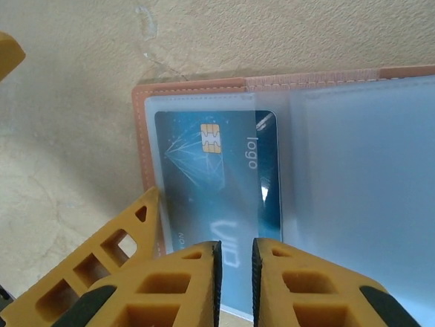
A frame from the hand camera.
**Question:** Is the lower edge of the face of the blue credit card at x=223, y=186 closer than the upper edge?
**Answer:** No

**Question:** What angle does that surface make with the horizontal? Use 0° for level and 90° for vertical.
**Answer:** 1°

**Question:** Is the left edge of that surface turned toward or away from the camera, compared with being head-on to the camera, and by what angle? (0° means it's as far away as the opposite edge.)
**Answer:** 31° away from the camera

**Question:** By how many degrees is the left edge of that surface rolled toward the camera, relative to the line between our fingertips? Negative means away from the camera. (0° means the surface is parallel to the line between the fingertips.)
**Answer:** -26

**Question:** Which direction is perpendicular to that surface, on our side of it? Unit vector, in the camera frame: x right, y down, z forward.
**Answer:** [-0.50, 0.31, -0.81]

